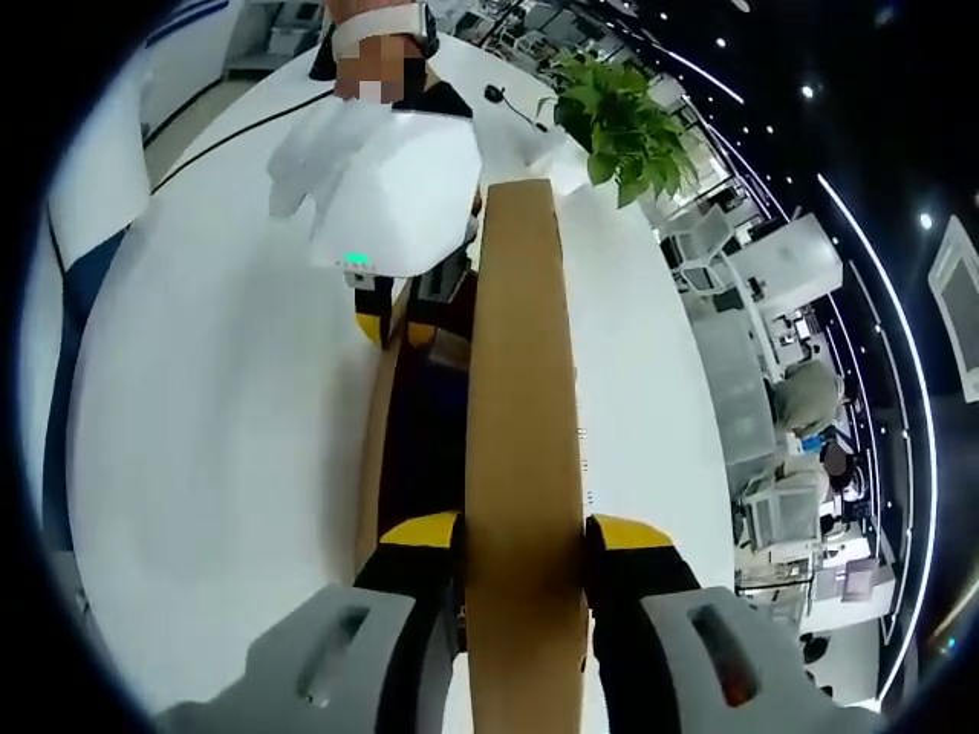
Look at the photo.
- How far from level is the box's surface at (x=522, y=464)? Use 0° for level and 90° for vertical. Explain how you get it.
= Normal (right, down, forward): [-0.18, -0.44, -0.88]
Up: [0.54, -0.34, -0.77]
Result: 43°
